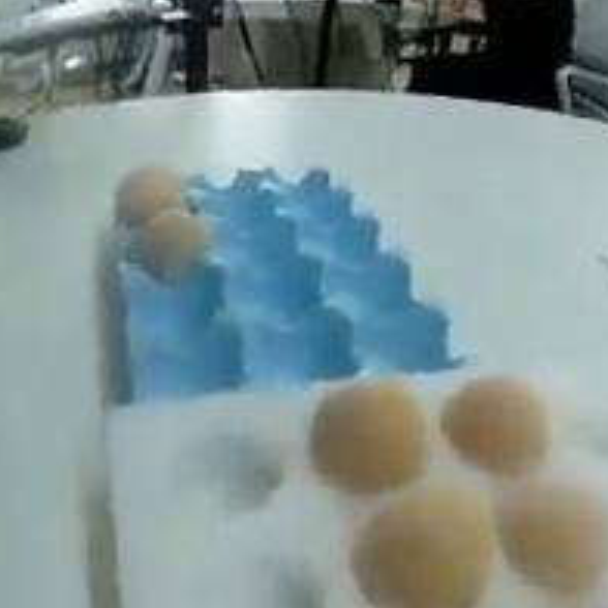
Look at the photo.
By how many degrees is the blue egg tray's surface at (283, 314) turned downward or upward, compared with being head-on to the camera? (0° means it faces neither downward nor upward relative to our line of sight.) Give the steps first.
Normal (right, down, forward): [0.08, -0.82, -0.57]
Result: Upward by 54°.
